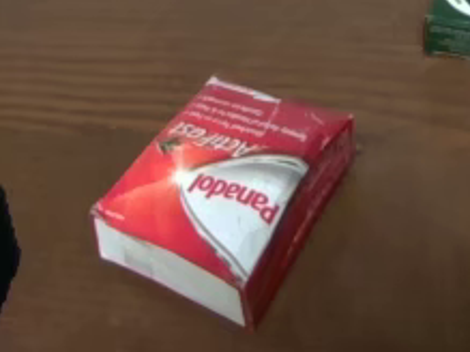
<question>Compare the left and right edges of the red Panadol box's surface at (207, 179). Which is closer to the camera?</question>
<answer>The right edge.</answer>
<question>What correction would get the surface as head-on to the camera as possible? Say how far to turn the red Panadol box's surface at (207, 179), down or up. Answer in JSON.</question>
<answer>{"turn": "down", "degrees": 40}</answer>
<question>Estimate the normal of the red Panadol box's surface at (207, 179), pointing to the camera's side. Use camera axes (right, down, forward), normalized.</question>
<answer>x=-0.25, y=-0.62, z=-0.74</answer>
